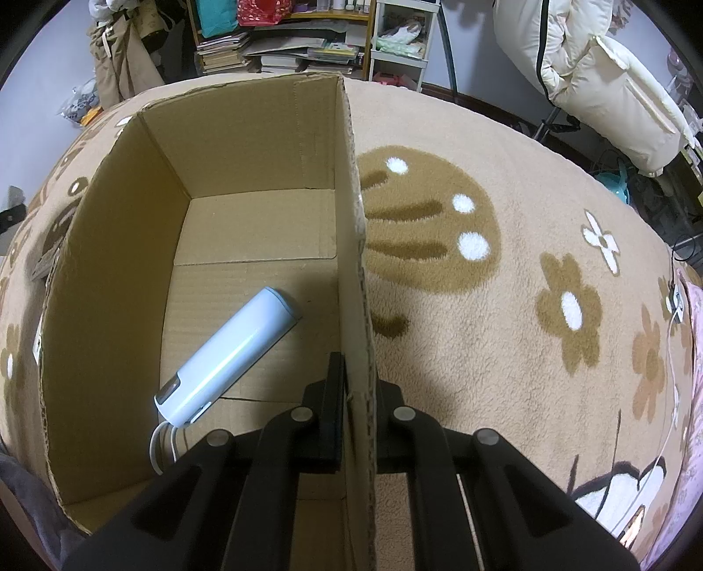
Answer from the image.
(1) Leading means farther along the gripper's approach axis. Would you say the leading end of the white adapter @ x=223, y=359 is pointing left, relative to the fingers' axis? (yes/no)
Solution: No
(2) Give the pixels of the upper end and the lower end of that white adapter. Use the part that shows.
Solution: x=284, y=299 and x=166, y=420
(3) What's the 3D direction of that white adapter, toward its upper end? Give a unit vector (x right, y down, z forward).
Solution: (0.66, -0.67, 0.34)
